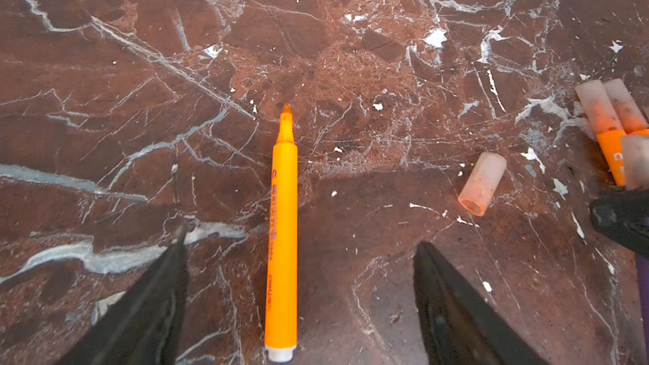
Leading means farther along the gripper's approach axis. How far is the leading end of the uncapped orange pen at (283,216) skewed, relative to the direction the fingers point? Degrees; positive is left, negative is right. -1
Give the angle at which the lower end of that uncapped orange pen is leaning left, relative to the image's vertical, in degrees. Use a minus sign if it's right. 1
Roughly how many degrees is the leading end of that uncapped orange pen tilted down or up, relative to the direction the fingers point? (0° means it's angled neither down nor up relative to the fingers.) 36 degrees up
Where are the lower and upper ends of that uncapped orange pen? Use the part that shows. (280,362) and (286,103)
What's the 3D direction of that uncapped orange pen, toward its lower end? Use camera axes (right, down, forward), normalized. x=0.02, y=0.98, z=-0.18
